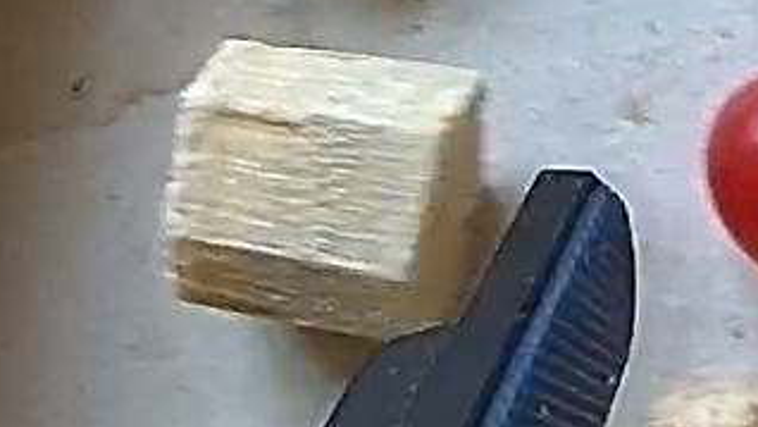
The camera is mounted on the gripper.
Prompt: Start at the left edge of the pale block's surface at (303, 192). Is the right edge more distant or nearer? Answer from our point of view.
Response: Nearer.

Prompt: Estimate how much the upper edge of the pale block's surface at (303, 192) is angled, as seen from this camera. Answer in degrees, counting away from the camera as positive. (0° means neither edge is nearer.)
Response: 7

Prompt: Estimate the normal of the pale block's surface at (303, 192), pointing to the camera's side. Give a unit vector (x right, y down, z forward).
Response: (-0.17, -0.10, -0.98)

